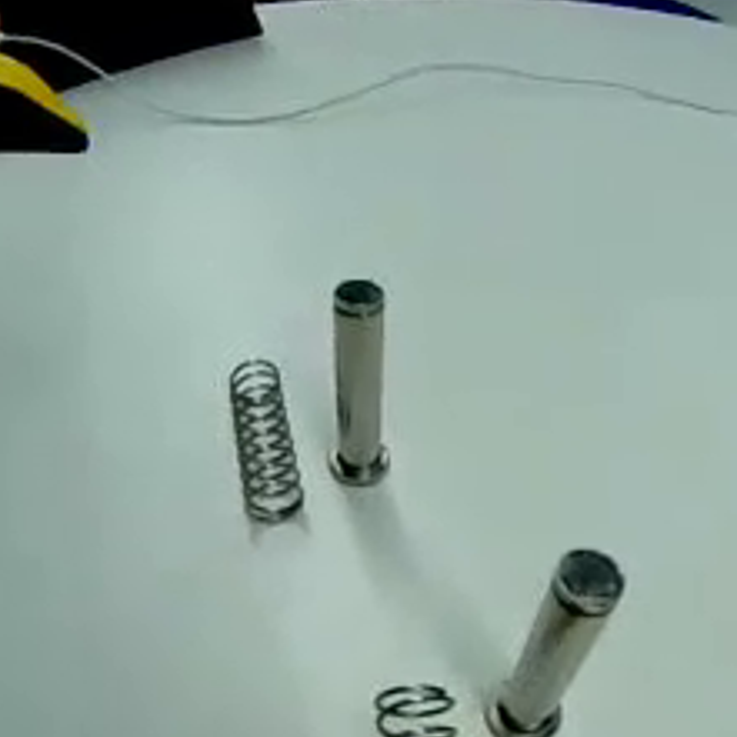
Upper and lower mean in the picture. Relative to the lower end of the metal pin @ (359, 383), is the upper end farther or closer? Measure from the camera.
Closer.
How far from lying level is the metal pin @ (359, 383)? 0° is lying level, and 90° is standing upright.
89 degrees.
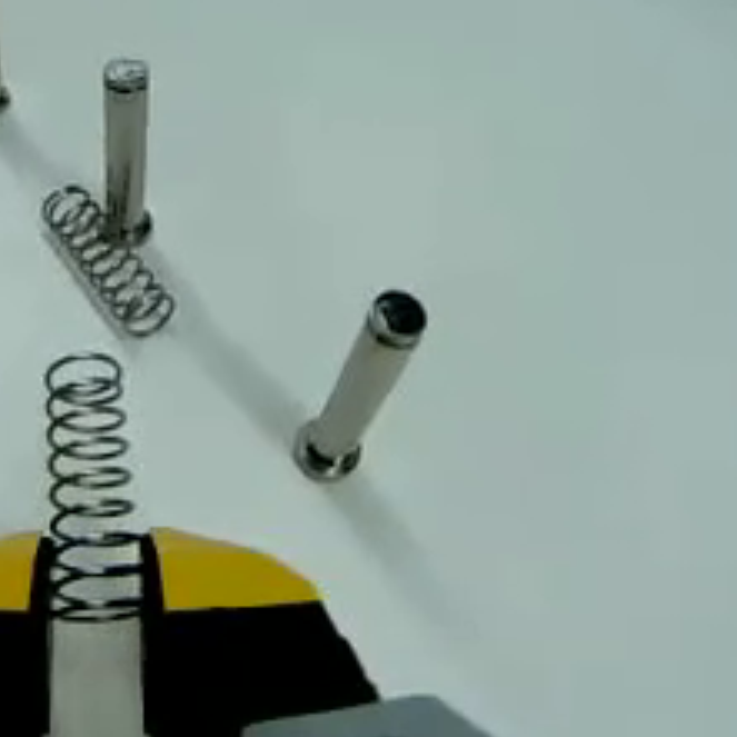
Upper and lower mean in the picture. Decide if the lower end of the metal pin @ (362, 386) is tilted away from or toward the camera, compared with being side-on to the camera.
Away from the camera.
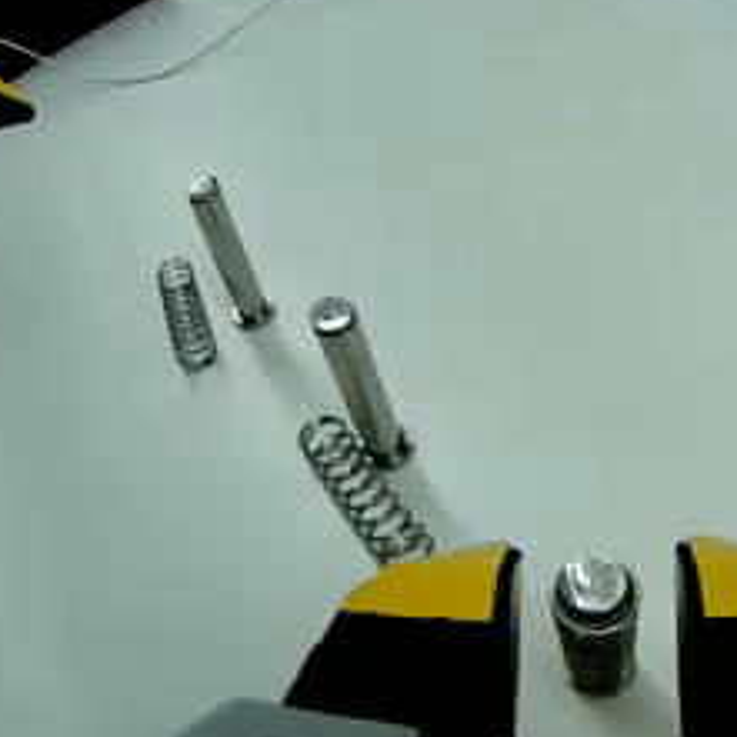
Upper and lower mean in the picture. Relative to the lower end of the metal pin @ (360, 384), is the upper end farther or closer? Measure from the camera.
Closer.
